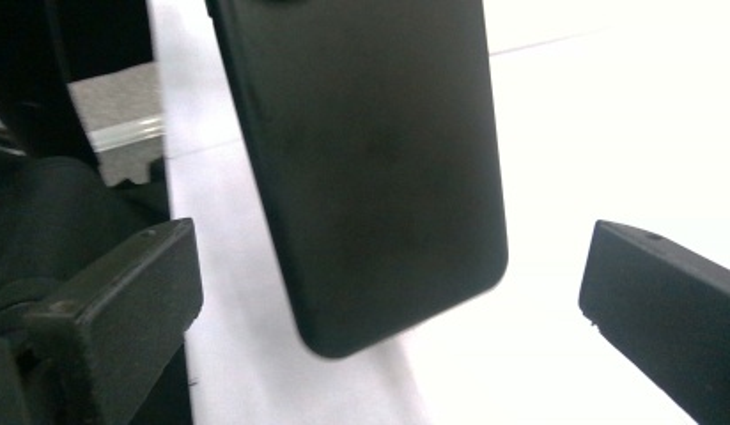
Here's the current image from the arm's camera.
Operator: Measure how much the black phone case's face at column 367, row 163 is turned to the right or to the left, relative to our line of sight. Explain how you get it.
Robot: Normal (right, down, forward): x=0.34, y=0.18, z=-0.92
Result: right by 20 degrees
